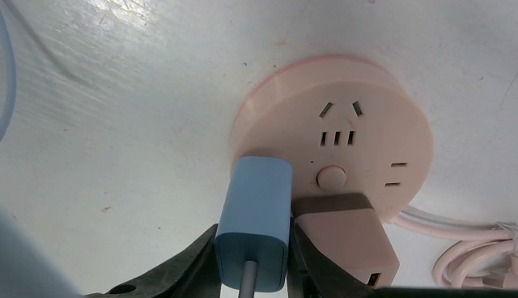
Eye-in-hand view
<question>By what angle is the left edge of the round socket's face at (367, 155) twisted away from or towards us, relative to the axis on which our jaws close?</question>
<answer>5 degrees towards</answer>
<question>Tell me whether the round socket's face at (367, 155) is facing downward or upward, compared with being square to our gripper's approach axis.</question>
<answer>up</answer>
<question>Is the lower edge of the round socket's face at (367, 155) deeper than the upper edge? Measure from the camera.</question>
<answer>yes</answer>
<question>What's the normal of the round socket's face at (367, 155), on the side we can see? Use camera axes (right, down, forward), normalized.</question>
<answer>(0.06, 0.52, -0.85)</answer>
